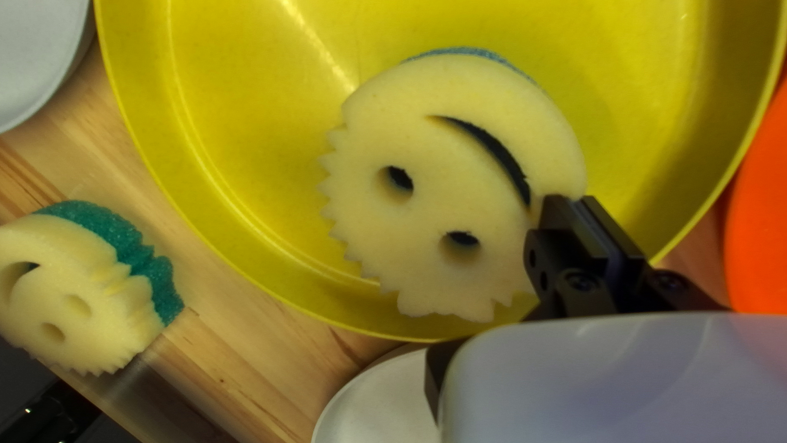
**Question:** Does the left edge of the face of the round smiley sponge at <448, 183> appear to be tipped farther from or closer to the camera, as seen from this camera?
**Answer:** Farther from the camera

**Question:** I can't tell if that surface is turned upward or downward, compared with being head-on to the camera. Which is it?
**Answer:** Downward

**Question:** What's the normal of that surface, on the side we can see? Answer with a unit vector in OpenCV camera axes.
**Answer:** (-0.30, 0.49, -0.82)

